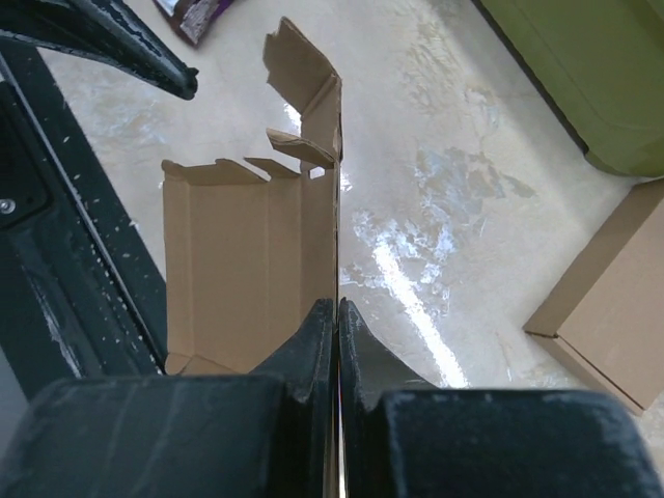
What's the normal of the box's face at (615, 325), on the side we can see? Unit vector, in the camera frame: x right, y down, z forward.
[-0.02, -0.11, -0.99]
